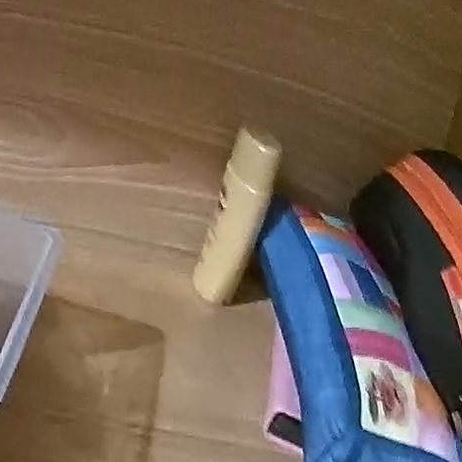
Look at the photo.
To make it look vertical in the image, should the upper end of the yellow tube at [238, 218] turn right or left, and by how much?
turn it 18 deg left

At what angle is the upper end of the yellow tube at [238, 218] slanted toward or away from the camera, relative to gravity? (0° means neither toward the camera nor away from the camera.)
1 deg toward the camera

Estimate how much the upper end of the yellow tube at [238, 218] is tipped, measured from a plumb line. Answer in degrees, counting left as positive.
1

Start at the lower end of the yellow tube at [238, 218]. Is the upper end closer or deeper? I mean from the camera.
closer

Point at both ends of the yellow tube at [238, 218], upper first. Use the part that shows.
[263, 132] and [208, 302]

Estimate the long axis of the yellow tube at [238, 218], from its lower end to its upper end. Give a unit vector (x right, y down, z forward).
[0.32, -0.84, -0.43]

